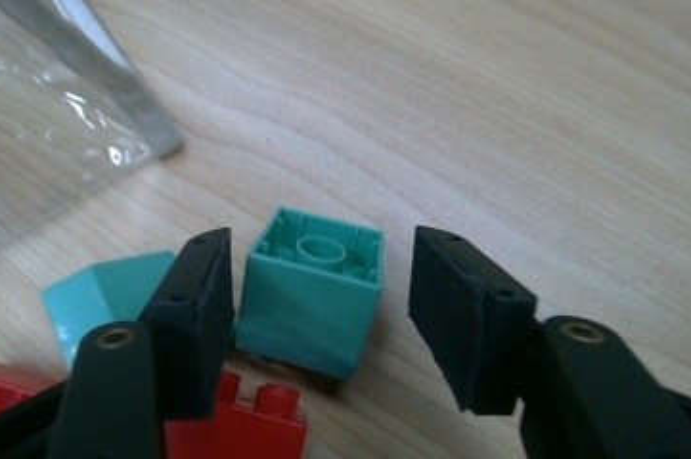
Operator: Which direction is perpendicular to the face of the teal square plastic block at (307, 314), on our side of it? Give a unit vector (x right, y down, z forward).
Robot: [0.00, 0.30, -0.95]
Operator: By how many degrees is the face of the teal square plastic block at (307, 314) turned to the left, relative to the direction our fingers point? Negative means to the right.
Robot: 8
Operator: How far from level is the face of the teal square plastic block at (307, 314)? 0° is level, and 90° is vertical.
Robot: 35 deg
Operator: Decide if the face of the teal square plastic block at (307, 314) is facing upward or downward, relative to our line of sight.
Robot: Down
